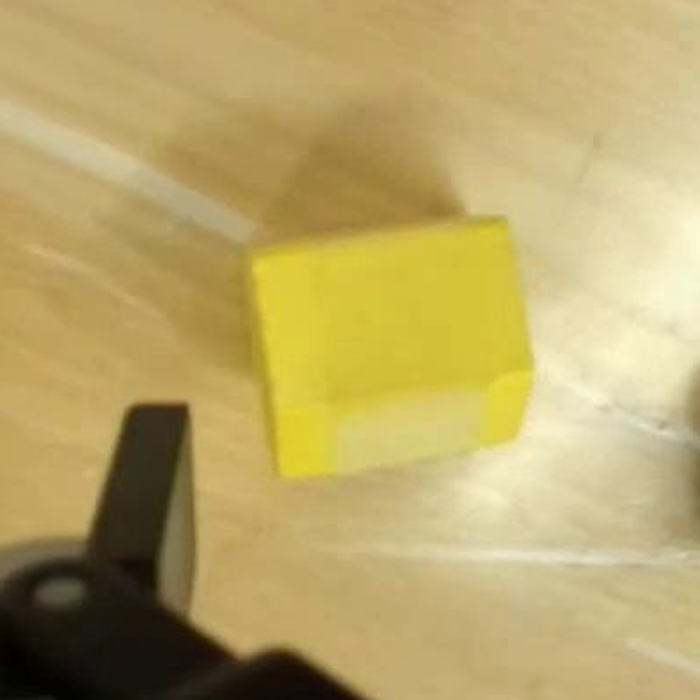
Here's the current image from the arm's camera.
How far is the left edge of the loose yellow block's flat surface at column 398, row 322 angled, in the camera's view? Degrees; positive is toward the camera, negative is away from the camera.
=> 9
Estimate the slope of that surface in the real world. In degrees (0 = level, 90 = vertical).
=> 29 deg
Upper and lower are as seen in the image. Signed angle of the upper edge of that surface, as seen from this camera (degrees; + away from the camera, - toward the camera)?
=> 6
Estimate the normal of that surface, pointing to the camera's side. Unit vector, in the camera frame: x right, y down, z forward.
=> [0.12, -0.08, -0.99]
